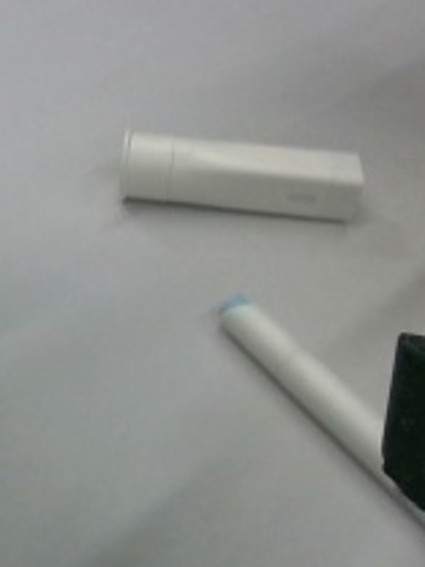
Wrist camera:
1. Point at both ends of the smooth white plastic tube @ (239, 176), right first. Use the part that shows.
(361, 194) and (123, 159)
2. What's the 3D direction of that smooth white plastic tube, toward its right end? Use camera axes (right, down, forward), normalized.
[0.98, 0.15, 0.11]
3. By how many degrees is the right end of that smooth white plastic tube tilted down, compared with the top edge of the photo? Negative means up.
8
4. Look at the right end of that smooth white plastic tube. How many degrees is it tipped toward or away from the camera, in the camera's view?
Away by 8°
